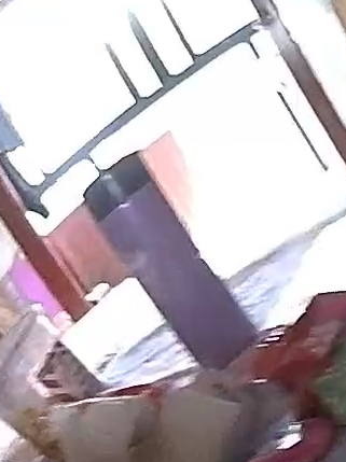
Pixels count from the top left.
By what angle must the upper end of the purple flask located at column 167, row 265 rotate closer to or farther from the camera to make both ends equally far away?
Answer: turn it 5 degrees farther from the camera
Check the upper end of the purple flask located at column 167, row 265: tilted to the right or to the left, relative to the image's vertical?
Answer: left
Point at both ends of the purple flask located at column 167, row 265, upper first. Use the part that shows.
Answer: column 104, row 170 and column 236, row 358
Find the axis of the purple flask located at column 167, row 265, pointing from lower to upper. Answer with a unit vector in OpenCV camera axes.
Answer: (-0.60, -0.80, -0.05)
